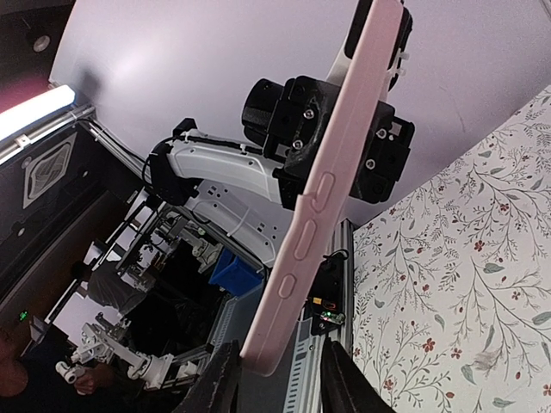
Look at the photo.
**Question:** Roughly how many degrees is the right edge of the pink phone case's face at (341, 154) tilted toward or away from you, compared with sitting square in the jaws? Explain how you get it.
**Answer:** Normal (right, down, forward): [0.06, -0.01, -1.00]
Line between the fingertips: [1.00, -0.02, -0.01]
Result: 4° away

